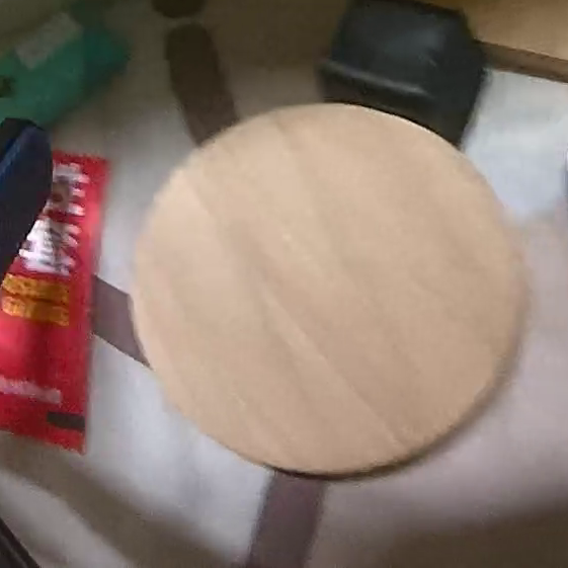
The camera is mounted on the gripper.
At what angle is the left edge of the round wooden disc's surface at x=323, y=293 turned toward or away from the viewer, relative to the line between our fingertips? 6 degrees away from the viewer
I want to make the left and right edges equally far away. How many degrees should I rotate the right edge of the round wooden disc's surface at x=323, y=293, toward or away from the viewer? turn it 4 degrees away from the viewer
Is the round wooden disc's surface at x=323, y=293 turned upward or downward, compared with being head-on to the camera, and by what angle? 0 degrees
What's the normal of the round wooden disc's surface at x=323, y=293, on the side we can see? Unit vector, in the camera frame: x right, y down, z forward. x=-0.12, y=-0.02, z=-0.99
